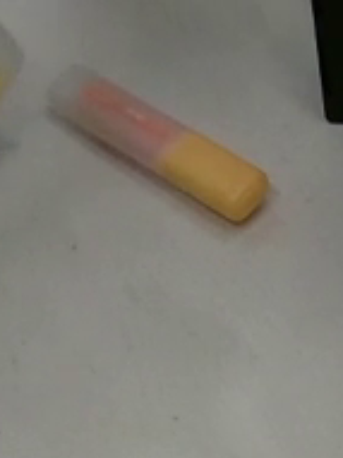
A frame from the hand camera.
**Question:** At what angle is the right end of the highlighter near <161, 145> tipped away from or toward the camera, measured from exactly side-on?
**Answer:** Toward by 41°.

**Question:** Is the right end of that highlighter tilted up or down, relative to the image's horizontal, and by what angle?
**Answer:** Down by 30°.

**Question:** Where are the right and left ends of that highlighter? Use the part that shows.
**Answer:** <262, 203> and <53, 82>

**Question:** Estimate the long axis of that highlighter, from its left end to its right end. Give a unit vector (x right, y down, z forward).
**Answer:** (0.69, 0.40, -0.61)

